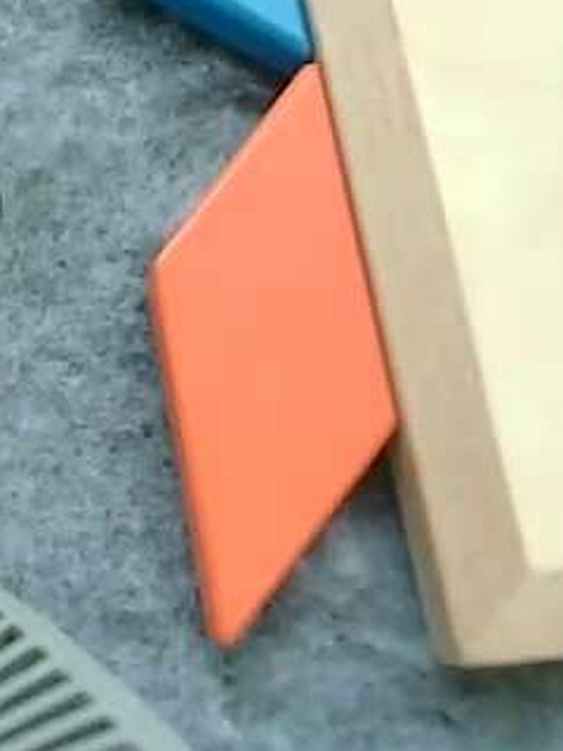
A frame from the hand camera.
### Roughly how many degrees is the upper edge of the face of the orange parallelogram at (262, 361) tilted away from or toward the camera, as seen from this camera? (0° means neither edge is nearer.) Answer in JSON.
{"direction": "away", "degrees": 13}

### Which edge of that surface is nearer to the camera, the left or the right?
The left edge

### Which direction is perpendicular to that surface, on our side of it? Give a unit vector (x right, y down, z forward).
x=0.21, y=-0.21, z=-0.95

